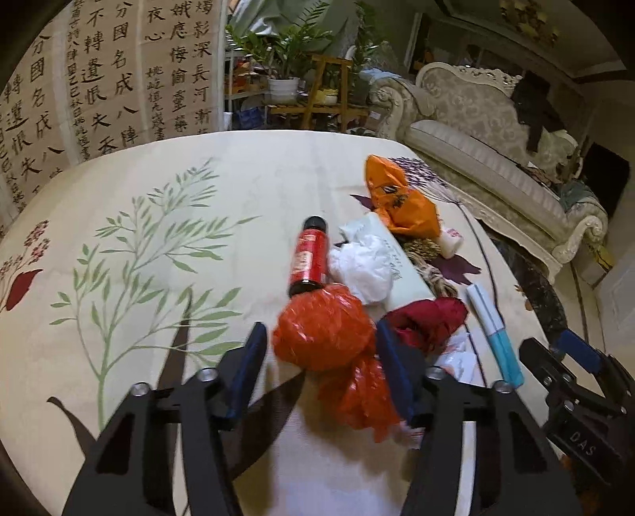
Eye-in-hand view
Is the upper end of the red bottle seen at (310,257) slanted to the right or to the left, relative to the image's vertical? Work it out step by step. Ends: upper (318,216); lower (303,299)
Result: right
